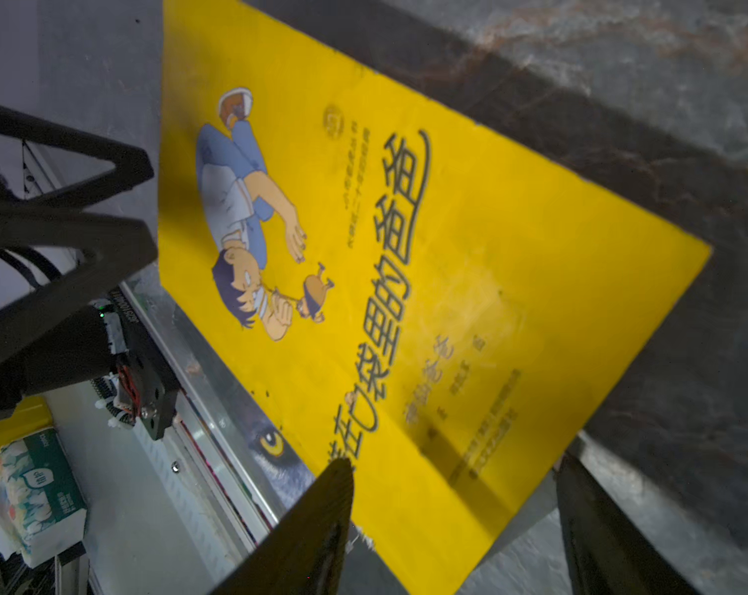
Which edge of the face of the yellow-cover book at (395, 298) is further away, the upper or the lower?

the lower edge

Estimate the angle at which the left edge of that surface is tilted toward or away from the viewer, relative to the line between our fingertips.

31° away from the viewer

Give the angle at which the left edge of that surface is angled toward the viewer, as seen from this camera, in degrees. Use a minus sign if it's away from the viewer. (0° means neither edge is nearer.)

-40

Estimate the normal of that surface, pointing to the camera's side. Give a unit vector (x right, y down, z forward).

x=-0.68, y=0.19, z=-0.71

